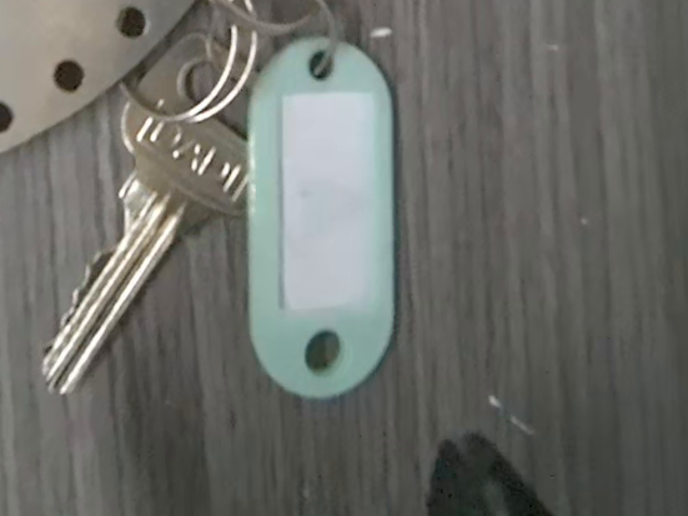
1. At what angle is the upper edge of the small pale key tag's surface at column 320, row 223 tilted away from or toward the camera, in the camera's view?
toward by 13 deg
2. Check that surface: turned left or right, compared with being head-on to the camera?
right
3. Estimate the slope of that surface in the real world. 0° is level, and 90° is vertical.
1 deg
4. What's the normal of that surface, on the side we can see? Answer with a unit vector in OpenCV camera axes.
(0.24, 0.26, -0.93)
